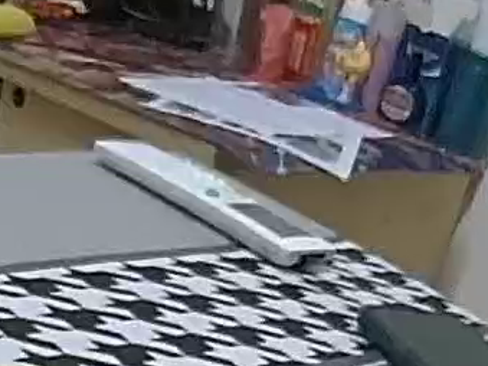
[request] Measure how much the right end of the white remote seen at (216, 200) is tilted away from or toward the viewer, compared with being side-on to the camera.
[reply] toward the viewer by 39°
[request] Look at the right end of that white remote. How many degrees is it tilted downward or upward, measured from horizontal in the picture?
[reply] downward by 28°
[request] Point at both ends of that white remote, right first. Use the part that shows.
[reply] (332, 264) and (97, 139)
